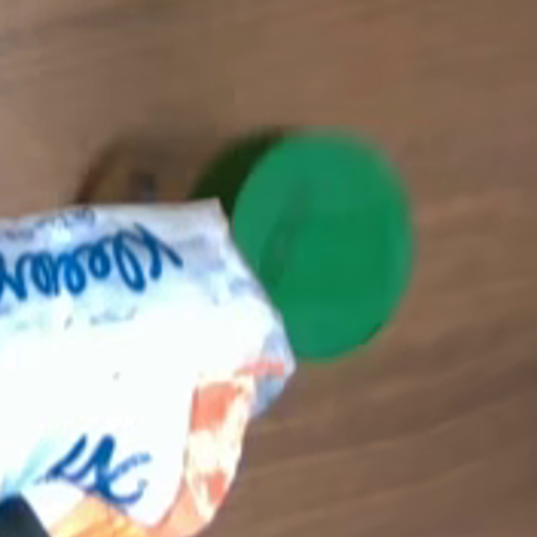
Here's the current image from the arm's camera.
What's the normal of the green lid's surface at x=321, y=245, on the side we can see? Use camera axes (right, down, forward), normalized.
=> [0.63, 0.09, -0.77]
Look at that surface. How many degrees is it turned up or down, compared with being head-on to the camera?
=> 5 deg down.
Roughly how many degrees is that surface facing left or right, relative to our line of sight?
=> 42 deg right.
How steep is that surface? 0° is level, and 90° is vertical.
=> 0 deg.
